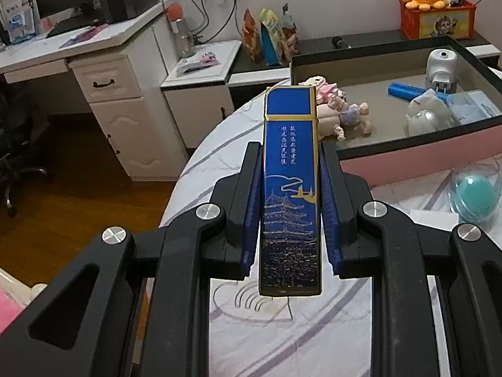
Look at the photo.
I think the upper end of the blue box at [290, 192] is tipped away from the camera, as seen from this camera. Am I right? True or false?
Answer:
true
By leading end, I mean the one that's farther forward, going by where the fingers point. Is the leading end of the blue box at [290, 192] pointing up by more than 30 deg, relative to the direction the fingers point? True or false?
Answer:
true
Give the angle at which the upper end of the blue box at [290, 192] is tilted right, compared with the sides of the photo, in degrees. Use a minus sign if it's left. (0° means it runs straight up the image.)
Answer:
1
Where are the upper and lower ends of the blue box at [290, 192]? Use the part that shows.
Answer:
[291, 86] and [289, 296]
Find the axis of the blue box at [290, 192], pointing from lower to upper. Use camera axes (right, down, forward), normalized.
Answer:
x=0.06, y=-0.97, z=0.22
